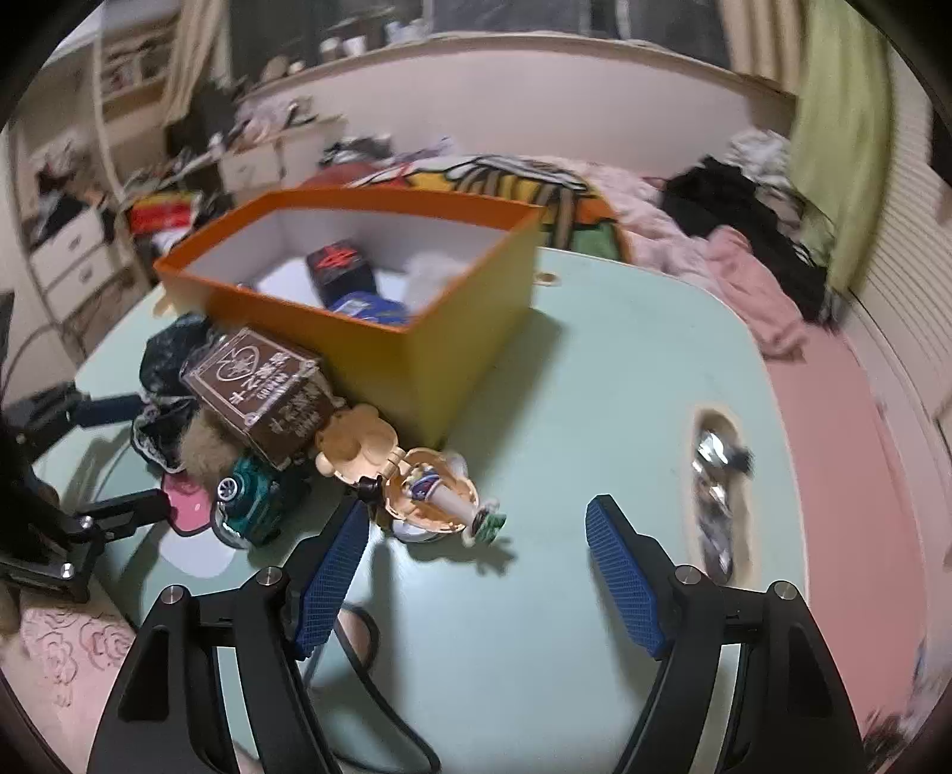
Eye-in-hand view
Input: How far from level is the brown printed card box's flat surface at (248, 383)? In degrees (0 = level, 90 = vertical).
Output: 2 degrees
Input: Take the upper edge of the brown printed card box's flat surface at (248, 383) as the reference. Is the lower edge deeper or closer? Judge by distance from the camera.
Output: Closer
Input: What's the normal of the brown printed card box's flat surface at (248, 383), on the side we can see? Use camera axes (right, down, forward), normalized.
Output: (0.01, -0.68, -0.74)
